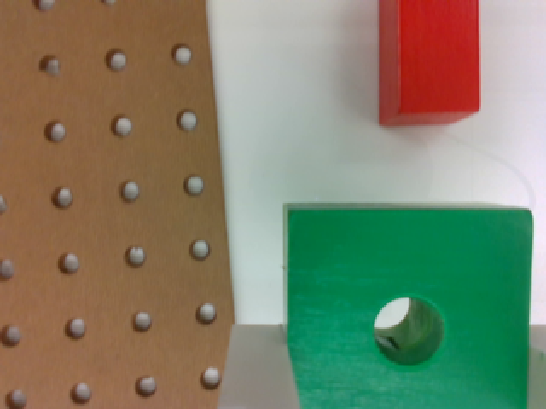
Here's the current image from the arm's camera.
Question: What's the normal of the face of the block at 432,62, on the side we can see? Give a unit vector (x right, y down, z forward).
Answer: x=0.01, y=0.04, z=-1.00

